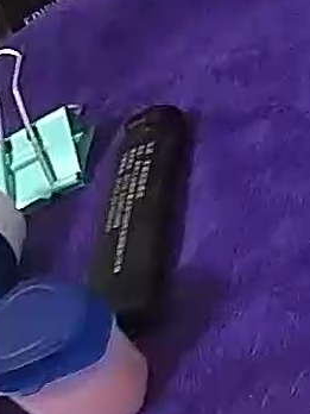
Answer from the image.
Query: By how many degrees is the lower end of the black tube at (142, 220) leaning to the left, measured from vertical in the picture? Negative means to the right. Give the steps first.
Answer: Ends: lower (124, 337); upper (168, 106)
Result: 11
